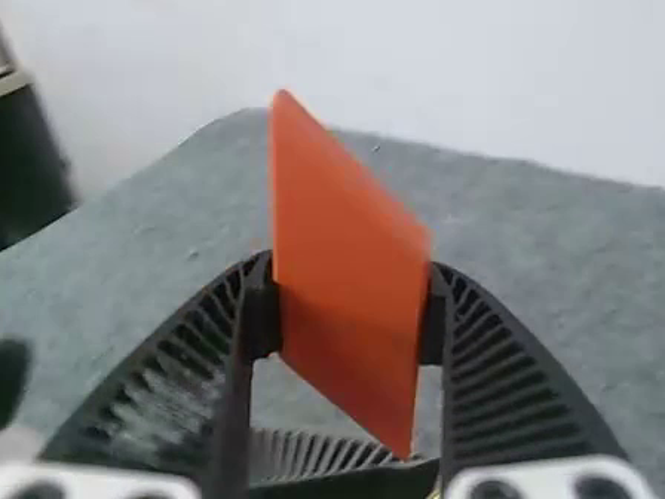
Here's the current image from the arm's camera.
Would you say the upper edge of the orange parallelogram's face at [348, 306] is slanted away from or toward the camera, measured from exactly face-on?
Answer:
Toward
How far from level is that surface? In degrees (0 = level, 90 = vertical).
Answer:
85°
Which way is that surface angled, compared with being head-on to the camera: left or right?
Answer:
Left
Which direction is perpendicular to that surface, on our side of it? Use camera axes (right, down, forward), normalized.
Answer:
(-0.25, 0.57, -0.78)
